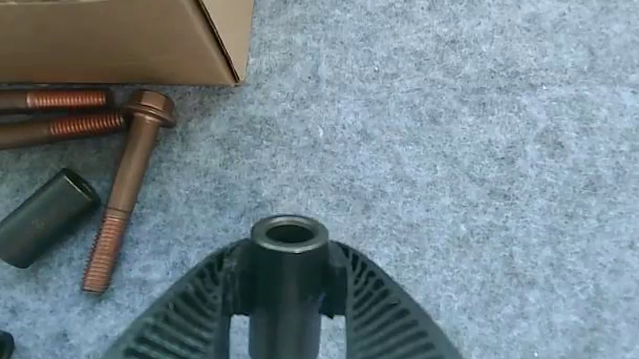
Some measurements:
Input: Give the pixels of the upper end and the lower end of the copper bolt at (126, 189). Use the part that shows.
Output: (156, 92) and (93, 292)
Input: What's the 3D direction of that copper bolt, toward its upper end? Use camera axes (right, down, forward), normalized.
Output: [0.21, -0.96, 0.18]
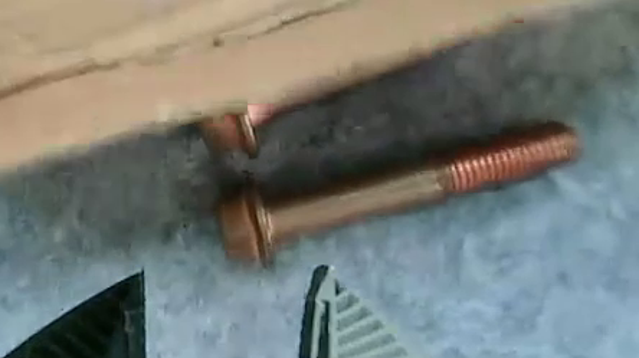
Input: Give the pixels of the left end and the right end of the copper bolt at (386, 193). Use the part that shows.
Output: (222, 238) and (579, 141)
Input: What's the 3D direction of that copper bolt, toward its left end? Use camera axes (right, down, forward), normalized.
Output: [-0.94, 0.26, -0.22]
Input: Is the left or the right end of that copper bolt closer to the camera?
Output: Left
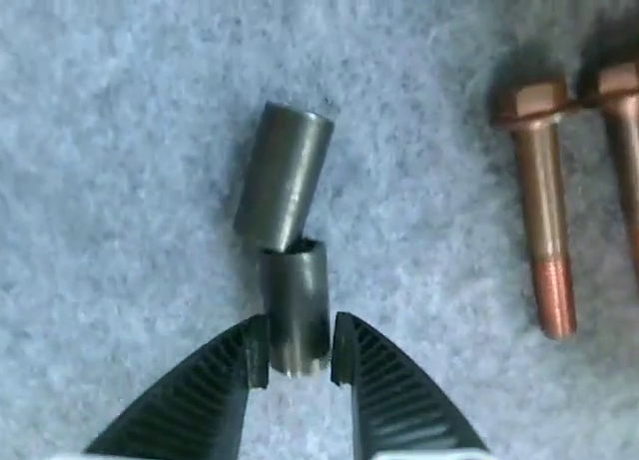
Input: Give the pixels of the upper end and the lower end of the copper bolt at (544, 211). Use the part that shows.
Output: (528, 85) and (560, 338)
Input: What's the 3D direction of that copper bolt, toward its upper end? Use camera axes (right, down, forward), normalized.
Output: [-0.26, -0.93, -0.28]
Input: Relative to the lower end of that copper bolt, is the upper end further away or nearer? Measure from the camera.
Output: Nearer
